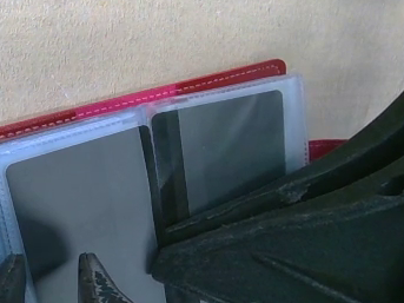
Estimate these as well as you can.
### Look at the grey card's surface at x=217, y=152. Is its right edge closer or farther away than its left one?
farther away

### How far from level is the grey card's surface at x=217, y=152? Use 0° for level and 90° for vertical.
10°

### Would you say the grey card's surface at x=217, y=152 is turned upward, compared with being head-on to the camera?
no

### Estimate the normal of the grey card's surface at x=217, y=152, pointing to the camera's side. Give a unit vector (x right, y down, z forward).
[0.51, 0.15, -0.85]

